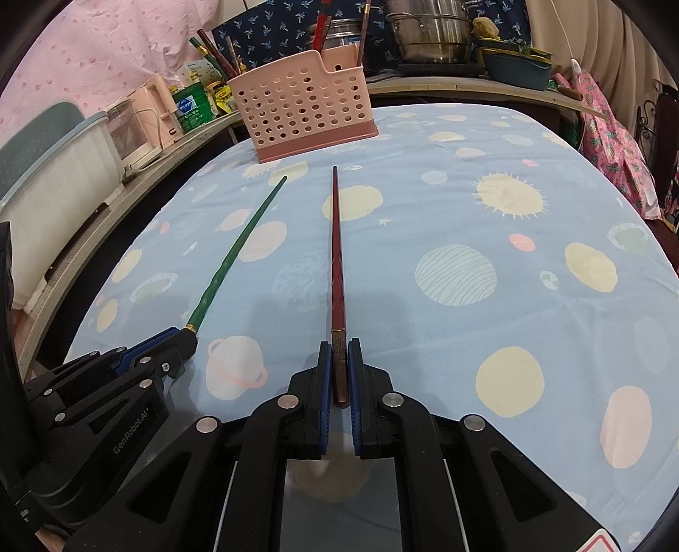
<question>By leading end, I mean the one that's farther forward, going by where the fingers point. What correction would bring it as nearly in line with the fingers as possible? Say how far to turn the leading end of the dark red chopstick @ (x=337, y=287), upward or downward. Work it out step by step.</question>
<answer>Ends: upper (x=334, y=166); lower (x=341, y=407)
Axis, lower to upper (right, down, forward): x=-0.02, y=-0.72, z=0.69
Fingers: x=0.00, y=-0.22, z=0.98
Result: turn it 33 deg downward</answer>
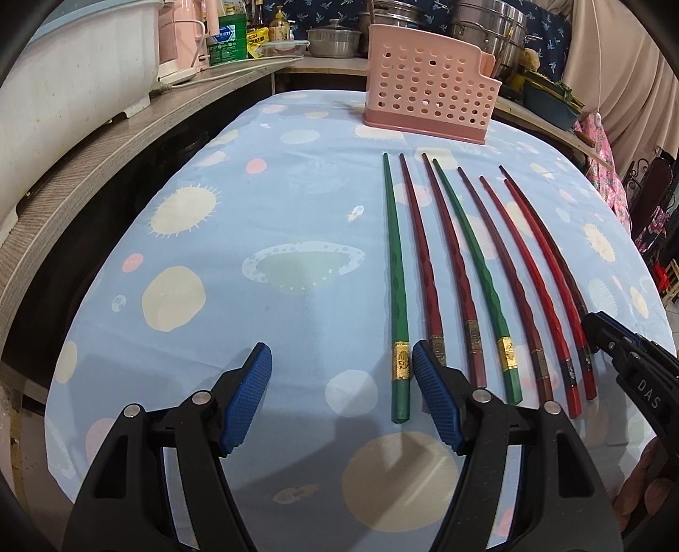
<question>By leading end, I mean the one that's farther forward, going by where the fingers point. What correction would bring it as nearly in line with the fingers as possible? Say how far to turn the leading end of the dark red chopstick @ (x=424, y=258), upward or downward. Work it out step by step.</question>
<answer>Ends: upper (x=401, y=155); lower (x=437, y=363)
Axis, lower to upper (right, down, forward): x=0.07, y=-0.80, z=0.60
Fingers: x=-0.01, y=-0.27, z=0.96
Result: turn it 38 deg downward</answer>
